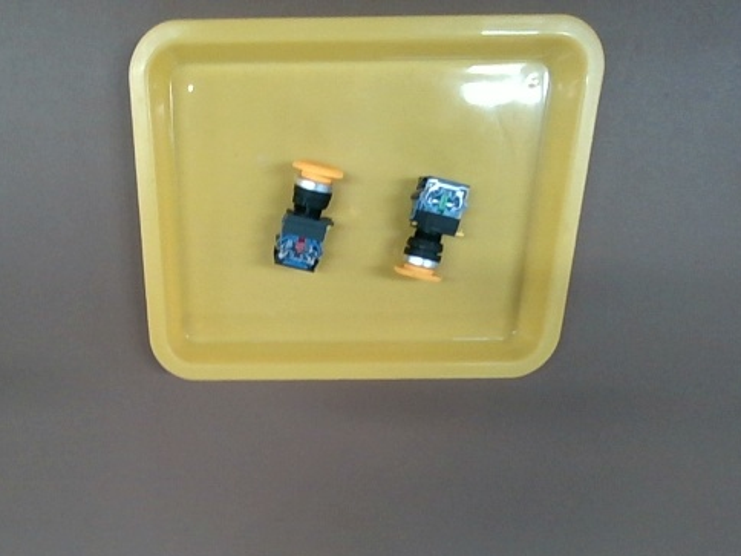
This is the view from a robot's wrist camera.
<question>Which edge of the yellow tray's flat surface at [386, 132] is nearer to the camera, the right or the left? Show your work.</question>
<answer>Normal (right, down, forward): [0.17, 0.19, -0.97]
Result: the left edge</answer>
